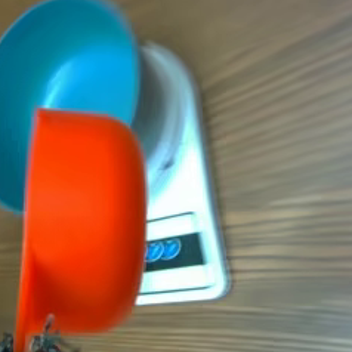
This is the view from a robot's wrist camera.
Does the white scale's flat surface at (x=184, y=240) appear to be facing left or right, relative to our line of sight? left
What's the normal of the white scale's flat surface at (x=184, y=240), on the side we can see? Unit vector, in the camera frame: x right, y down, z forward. x=-0.44, y=-0.07, z=-0.89
